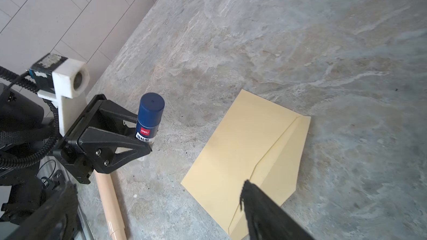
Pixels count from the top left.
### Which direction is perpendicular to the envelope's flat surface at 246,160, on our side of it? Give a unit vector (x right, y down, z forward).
[-0.27, -0.35, -0.90]

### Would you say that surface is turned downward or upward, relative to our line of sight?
up

